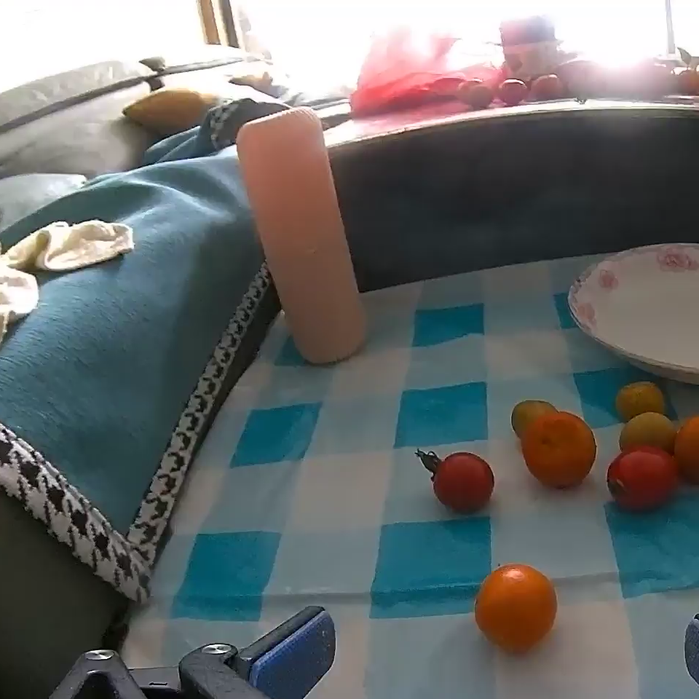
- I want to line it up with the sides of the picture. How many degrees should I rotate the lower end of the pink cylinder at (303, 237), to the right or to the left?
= turn it left by 13 degrees
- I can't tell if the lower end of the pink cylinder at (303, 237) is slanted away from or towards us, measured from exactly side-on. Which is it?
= away
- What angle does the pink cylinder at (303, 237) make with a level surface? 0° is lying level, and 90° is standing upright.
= 85 degrees
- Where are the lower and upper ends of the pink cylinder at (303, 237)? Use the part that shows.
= (334, 363) and (279, 112)
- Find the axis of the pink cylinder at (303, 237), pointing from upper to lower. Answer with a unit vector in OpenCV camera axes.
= x=0.22, y=0.85, z=0.47
